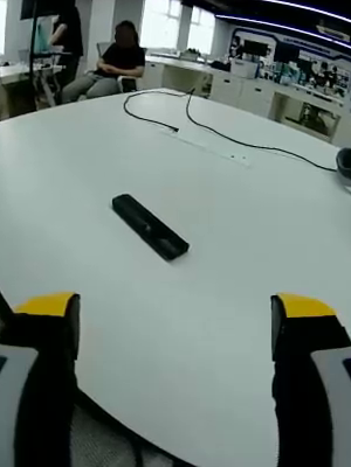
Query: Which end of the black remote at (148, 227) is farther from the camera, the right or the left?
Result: Left.
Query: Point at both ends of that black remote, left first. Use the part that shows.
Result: (115, 197) and (181, 256)
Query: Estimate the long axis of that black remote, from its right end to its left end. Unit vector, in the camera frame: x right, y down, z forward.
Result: x=-0.68, y=-0.57, z=0.46
